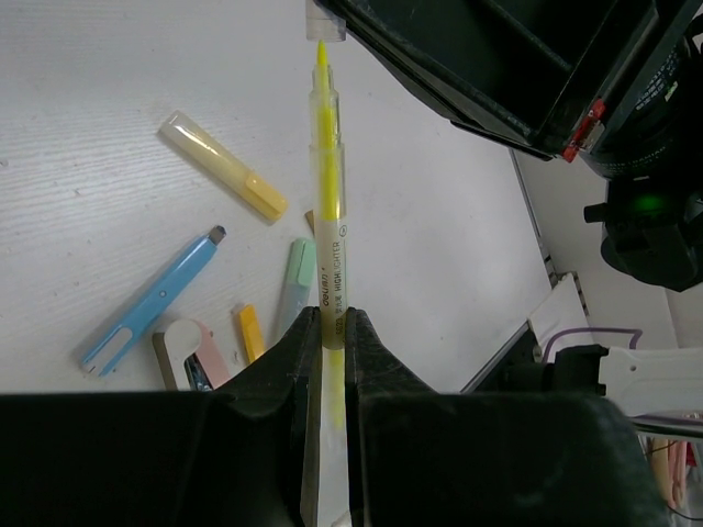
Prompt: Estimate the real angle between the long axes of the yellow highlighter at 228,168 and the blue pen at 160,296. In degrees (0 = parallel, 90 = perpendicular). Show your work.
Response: Ends: left 167,119; right 282,213
Axis, right to left (right, down, forward): (-0.69, -0.58, -0.43)
Other ends: upper 222,227; lower 90,373
Other axis, lower to upper: (0.43, -0.70, 0.57)
Result: 82 degrees

